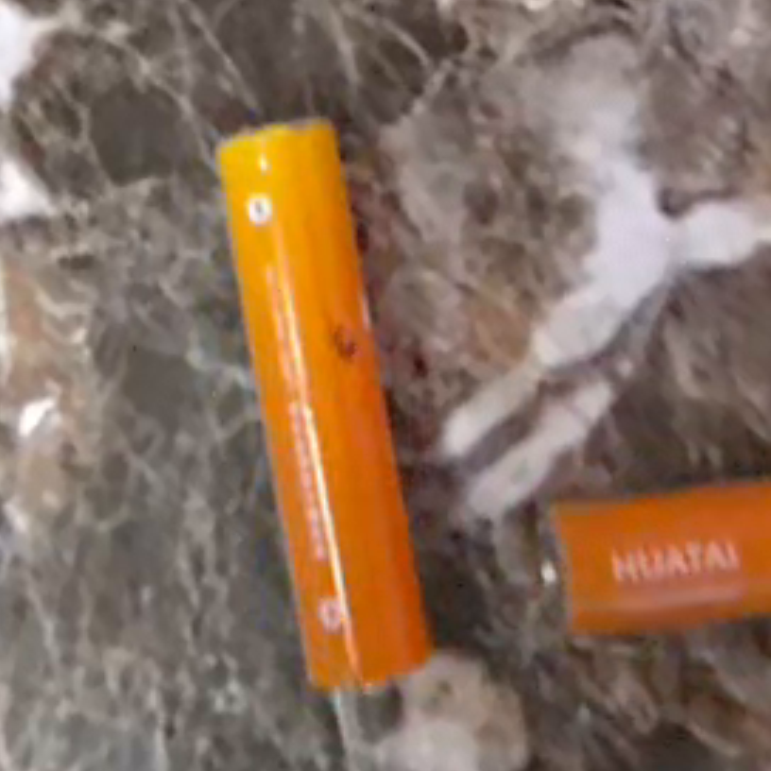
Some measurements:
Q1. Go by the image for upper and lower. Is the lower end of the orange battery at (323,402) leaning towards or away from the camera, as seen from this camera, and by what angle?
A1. 3° away

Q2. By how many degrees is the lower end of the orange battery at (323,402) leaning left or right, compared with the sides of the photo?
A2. 10° right

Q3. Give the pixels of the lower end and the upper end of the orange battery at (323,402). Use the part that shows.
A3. (372,688) and (277,127)

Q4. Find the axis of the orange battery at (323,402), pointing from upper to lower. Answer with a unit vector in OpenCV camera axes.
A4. [0.18, 0.98, 0.05]

